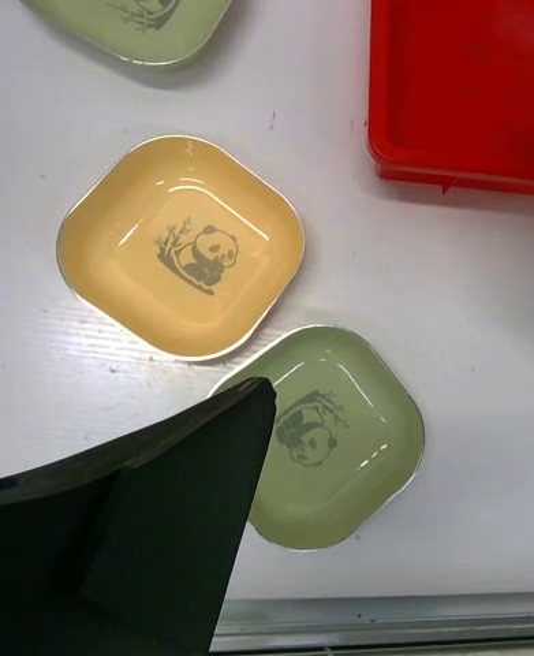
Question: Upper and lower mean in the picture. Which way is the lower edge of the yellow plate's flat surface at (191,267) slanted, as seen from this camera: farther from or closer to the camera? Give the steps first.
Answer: Normal (right, down, forward): [-0.03, -0.11, -0.99]
Result: closer to the camera

